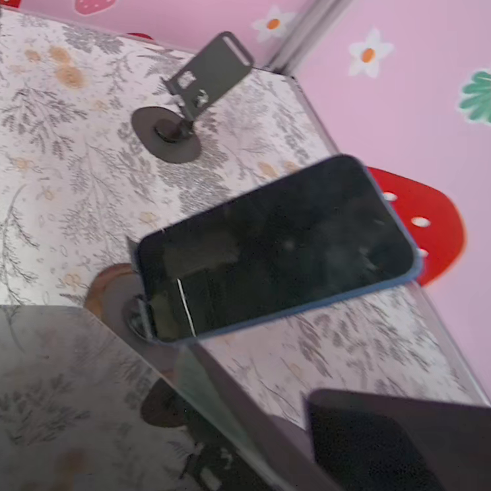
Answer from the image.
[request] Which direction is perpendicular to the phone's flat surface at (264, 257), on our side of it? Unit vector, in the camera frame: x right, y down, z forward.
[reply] x=-0.33, y=-0.30, z=-0.89
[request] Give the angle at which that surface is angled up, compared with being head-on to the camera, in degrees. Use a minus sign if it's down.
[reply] 18
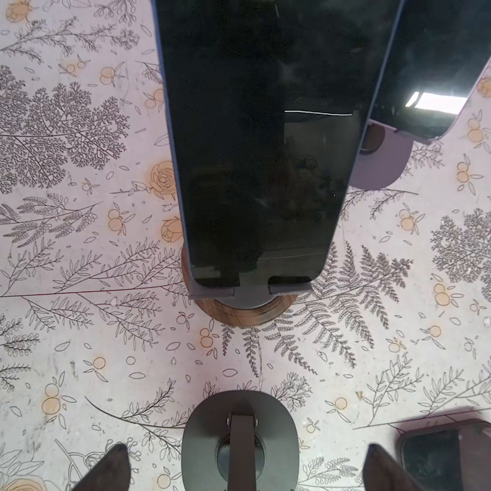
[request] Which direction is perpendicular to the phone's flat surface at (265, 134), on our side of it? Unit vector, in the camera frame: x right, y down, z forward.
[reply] x=0.08, y=0.67, z=-0.74
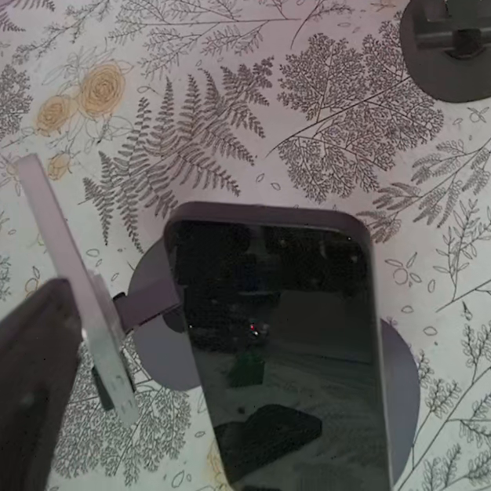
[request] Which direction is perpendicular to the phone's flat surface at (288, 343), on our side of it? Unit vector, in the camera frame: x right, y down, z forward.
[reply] x=-0.32, y=0.69, z=-0.65
